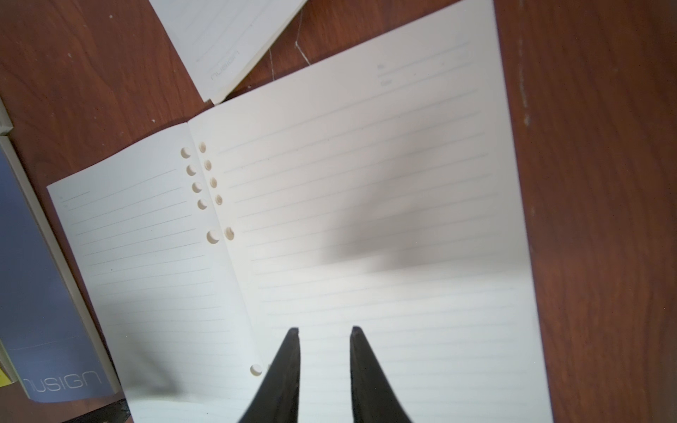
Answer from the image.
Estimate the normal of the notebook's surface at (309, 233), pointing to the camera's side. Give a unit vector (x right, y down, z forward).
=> (-0.22, 0.22, -0.95)
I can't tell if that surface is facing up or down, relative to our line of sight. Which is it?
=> down
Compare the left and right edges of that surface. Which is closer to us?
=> right
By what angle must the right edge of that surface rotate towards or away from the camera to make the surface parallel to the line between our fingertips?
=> turn it away from the camera by 14 degrees
